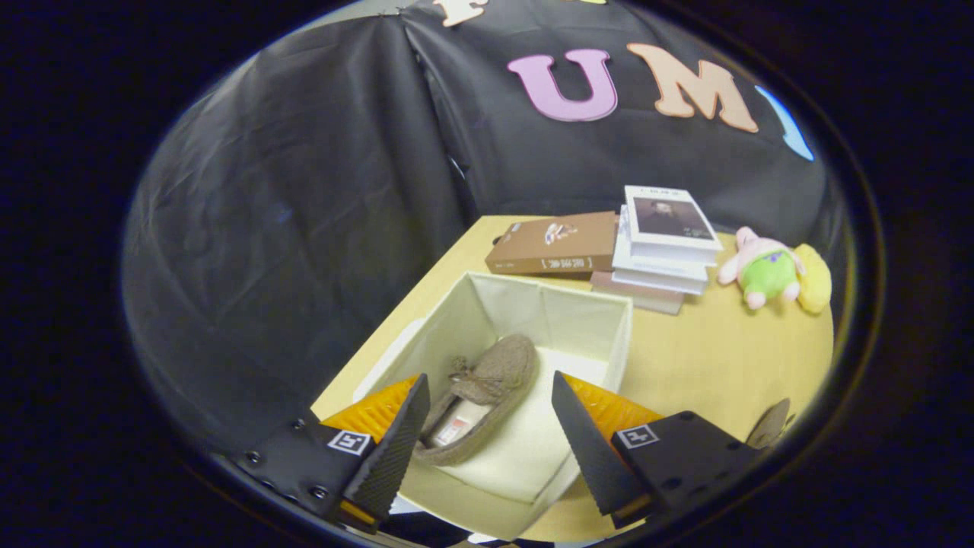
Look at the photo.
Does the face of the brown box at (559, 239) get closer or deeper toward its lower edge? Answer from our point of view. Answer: Closer.
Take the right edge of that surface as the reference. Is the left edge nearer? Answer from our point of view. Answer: No.
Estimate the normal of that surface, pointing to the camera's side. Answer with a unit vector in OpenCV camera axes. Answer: [-0.43, -0.73, -0.53]
